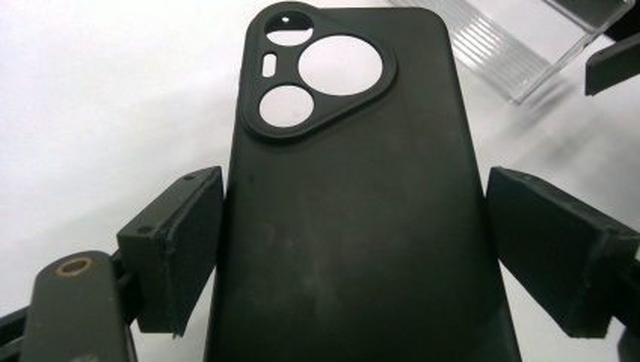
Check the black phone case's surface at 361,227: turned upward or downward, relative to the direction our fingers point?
Upward.
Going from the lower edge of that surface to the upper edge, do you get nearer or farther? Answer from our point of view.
Farther.
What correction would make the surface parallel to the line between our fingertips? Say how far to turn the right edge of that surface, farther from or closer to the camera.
Turn it 2° farther from the camera.
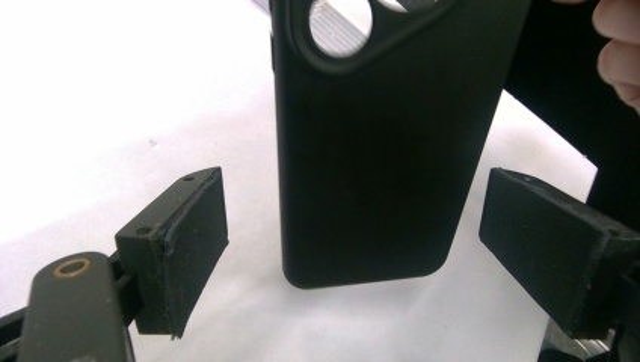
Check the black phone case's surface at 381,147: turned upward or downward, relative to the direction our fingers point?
Downward.
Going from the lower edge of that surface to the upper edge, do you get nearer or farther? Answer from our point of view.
Nearer.
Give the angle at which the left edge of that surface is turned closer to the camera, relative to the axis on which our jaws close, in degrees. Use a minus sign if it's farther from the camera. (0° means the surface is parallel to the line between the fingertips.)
11
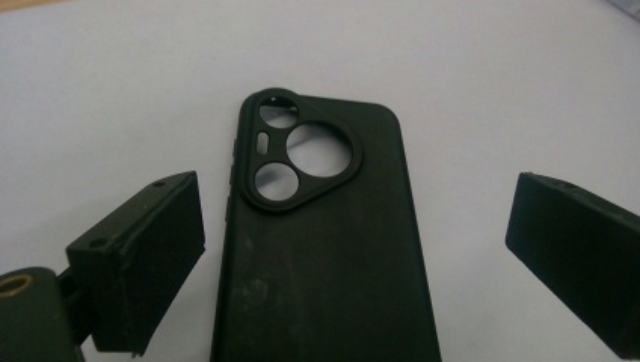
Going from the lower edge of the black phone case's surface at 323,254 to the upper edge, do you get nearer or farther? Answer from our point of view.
Farther.
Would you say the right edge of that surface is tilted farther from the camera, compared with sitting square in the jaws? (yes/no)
Yes.
